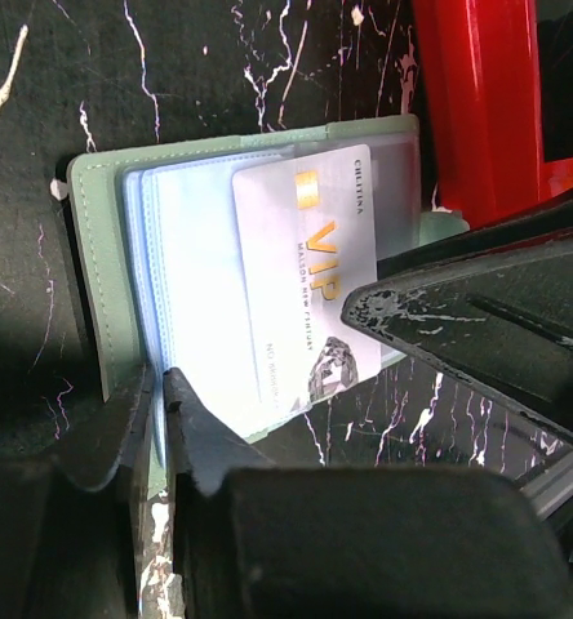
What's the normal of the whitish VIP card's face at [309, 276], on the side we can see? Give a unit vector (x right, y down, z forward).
x=0.69, y=0.15, z=-0.71
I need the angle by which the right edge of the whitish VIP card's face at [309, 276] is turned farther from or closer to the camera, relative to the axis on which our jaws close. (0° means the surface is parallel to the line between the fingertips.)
30 degrees farther from the camera
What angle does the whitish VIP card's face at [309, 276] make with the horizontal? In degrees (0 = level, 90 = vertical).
4 degrees
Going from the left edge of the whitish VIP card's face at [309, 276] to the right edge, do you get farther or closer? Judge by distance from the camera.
Farther
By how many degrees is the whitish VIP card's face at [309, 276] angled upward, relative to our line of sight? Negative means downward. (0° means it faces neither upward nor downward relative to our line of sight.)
-9
